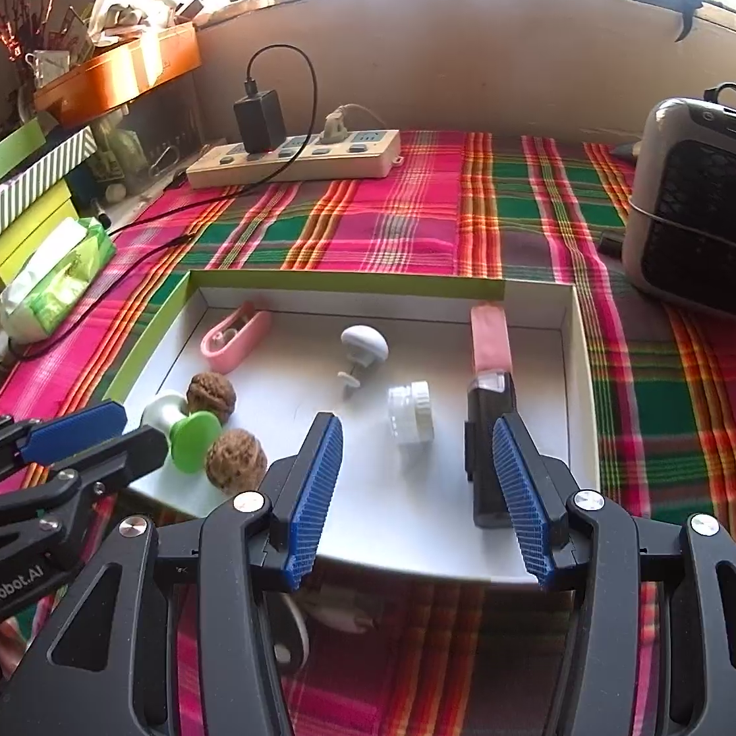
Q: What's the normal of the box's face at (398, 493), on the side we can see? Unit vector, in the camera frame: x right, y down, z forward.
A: x=-0.17, y=-0.59, z=-0.79
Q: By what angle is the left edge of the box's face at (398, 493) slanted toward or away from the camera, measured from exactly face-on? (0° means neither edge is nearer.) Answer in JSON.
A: {"direction": "away", "degrees": 7}
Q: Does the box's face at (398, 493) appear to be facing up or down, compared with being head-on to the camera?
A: up
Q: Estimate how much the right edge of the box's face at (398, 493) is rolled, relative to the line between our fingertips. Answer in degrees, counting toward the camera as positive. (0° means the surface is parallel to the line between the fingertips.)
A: 5
